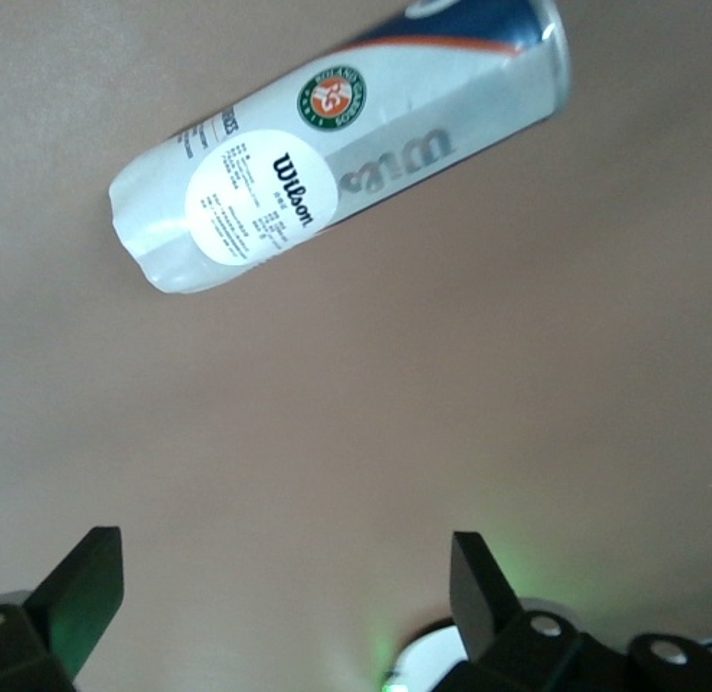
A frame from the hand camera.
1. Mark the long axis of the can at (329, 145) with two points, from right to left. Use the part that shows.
(561, 22) and (128, 253)
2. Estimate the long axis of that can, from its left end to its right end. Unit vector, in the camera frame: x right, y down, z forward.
(0.90, -0.41, -0.14)
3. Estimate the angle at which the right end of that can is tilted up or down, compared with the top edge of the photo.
28° up.
